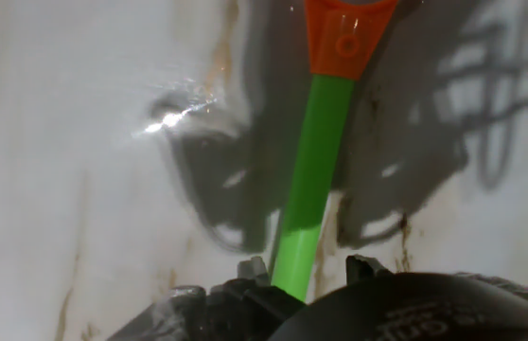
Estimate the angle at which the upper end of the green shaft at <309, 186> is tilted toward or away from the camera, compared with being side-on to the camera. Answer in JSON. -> {"direction": "toward", "degrees": 18}
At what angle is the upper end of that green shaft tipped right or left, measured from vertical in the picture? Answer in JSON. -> {"direction": "right", "degrees": 11}
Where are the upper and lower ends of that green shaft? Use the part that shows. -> <332, 76> and <287, 296>
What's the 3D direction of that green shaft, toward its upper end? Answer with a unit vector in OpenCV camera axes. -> x=0.16, y=-0.95, z=-0.27
